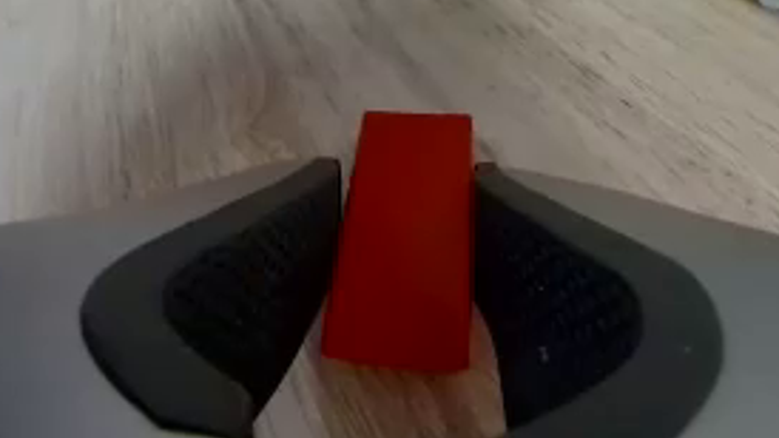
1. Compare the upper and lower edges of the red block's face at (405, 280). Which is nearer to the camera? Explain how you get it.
Normal (right, down, forward): [-0.03, -0.51, -0.86]
Result: the lower edge
